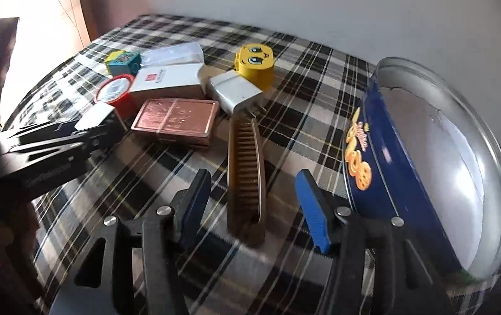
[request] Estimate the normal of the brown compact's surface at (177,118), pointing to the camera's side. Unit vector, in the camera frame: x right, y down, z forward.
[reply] x=0.03, y=-0.49, z=-0.87
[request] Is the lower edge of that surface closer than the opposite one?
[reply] Yep.
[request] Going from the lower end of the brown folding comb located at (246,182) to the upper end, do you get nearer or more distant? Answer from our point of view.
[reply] More distant.
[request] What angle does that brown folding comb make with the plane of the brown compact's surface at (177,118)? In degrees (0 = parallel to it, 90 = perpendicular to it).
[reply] 1 degree.
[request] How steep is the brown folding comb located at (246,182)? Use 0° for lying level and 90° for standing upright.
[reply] 4 degrees.
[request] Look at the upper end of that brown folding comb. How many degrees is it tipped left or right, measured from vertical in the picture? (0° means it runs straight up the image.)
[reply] 1 degree left.
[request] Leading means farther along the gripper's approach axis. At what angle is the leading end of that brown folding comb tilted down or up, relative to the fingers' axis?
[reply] 37 degrees up.
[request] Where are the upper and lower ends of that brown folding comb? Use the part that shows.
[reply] (245,118) and (248,245)
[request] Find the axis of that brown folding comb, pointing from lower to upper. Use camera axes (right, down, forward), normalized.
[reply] x=-0.02, y=-0.88, z=0.47
